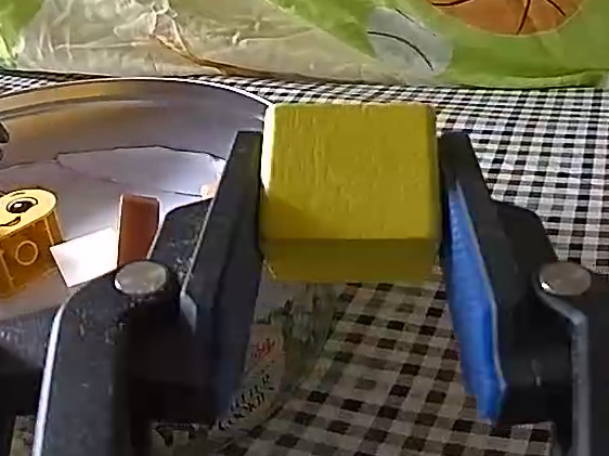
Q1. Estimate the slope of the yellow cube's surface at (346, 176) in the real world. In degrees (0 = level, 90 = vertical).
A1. 39°

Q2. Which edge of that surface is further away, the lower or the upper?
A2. The upper edge

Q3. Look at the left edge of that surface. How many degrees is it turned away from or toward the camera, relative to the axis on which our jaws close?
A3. 1° away from the camera

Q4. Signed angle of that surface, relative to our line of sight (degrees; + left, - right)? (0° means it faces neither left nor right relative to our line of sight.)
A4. 1

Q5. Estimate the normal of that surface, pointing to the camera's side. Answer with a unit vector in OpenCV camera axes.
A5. (-0.07, -0.30, -0.95)

